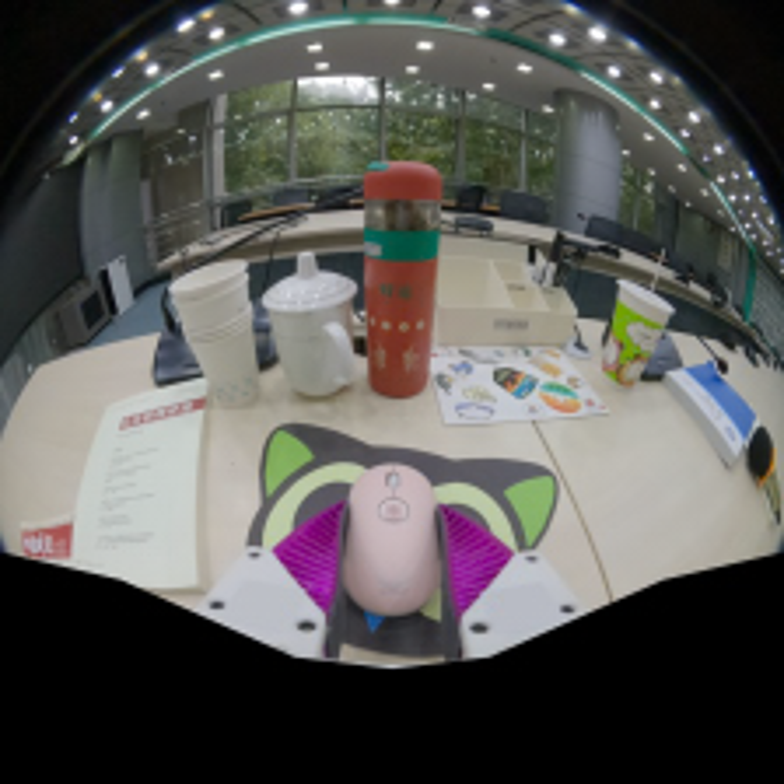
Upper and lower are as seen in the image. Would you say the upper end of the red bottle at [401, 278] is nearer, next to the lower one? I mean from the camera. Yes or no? yes
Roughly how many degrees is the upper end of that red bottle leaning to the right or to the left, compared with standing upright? 0°
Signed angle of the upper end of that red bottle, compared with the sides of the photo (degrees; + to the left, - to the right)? -1
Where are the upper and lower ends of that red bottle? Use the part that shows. [402, 162] and [399, 397]
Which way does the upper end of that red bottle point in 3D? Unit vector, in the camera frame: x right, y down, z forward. (0.00, -0.80, -0.59)
